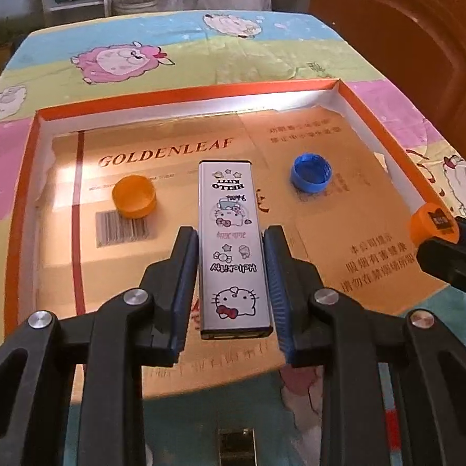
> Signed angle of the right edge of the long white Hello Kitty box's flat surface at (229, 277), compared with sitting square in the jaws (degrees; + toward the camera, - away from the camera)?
-4
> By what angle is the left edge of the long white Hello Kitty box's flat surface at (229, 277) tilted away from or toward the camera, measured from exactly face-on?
4° toward
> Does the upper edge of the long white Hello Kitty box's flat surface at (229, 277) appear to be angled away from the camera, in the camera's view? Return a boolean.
true
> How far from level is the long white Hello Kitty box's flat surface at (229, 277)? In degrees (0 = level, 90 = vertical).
11°
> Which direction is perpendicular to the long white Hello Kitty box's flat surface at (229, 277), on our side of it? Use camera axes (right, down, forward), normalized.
(0.08, -0.37, -0.93)
